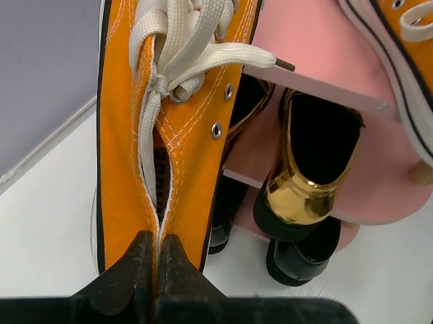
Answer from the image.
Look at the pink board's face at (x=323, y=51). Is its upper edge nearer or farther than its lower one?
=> Farther.
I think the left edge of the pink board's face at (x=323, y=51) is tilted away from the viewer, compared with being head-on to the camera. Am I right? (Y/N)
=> N
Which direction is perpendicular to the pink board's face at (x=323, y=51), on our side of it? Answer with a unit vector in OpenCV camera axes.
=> [0.12, -0.49, -0.86]
